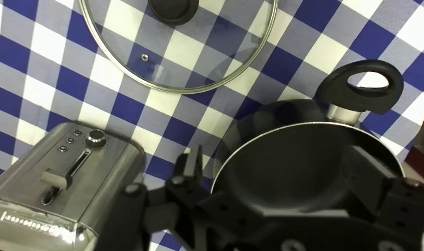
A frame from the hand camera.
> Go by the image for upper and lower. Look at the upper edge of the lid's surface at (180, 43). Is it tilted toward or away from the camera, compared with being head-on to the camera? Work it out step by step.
Normal (right, down, forward): [-0.07, 0.43, -0.90]
Result: toward the camera
